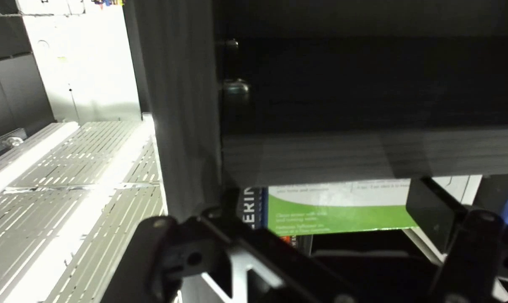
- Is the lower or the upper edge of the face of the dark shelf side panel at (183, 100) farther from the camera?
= the lower edge
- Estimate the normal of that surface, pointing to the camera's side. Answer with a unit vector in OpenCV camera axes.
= (0.07, 0.46, -0.89)
